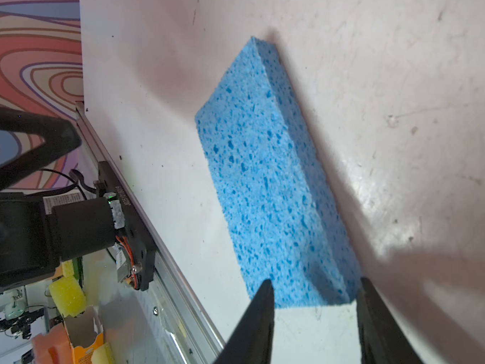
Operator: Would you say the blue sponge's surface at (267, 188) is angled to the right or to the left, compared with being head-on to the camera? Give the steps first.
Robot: Normal (right, down, forward): x=-0.82, y=0.16, z=-0.55
Result: to the left
